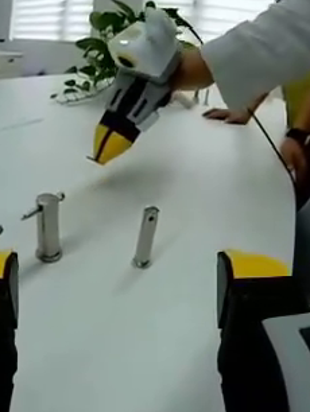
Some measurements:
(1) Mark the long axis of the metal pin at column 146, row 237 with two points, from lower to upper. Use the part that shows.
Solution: column 140, row 267 and column 151, row 206
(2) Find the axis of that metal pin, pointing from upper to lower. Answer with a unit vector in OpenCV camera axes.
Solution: [-0.14, 0.86, 0.49]
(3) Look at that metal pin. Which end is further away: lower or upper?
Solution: Lower.
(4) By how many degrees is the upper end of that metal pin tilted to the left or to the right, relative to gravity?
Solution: 1 degree left.
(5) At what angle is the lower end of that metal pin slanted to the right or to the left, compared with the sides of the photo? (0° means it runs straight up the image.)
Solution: 11 degrees left.
